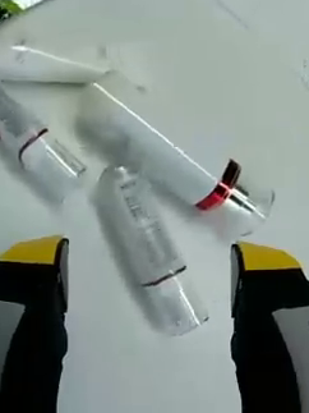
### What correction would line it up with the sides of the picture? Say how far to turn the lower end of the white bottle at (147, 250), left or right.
Turn it 24 deg left.

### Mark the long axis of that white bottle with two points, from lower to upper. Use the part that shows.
(186, 331) and (112, 165)

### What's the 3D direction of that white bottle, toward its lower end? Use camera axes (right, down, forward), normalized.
(0.39, 0.92, -0.07)

